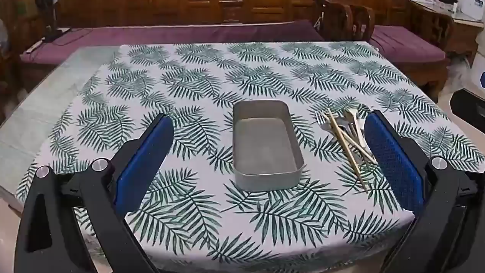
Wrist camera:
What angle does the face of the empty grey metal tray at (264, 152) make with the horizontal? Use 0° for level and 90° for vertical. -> 1 degree
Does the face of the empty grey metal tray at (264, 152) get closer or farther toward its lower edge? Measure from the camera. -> Closer
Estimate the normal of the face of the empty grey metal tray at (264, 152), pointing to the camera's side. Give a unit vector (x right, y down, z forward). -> (-0.02, -0.69, -0.72)
